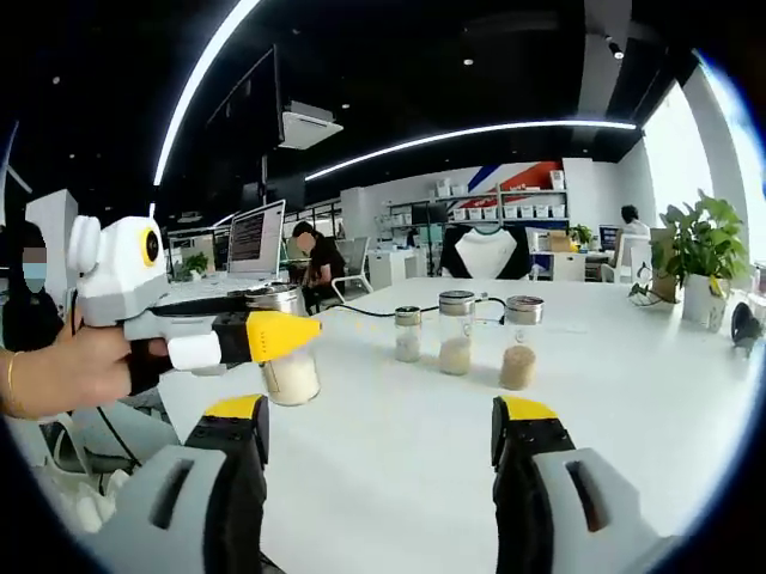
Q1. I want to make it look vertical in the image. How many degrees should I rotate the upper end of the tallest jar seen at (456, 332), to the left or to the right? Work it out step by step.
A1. Ends: upper (458, 290); lower (452, 374)
Result: Turn it left by 4 deg

